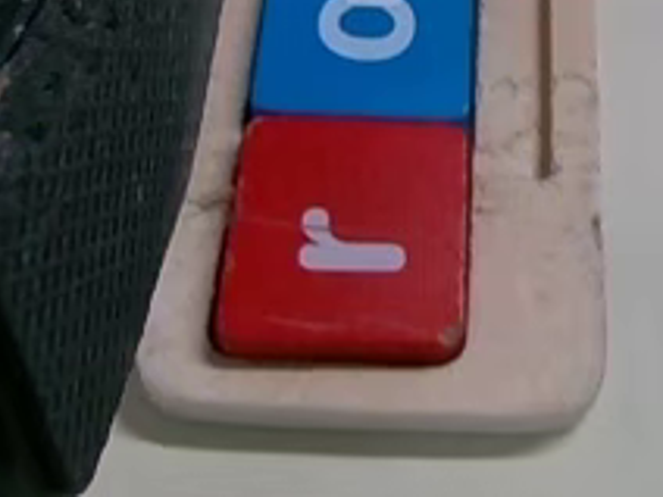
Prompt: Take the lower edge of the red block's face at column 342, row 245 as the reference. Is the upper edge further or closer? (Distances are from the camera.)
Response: further

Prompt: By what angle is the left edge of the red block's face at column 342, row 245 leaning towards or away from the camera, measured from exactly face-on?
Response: towards by 3 deg

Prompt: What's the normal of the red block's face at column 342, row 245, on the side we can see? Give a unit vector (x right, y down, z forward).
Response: [0.04, -0.37, -0.93]

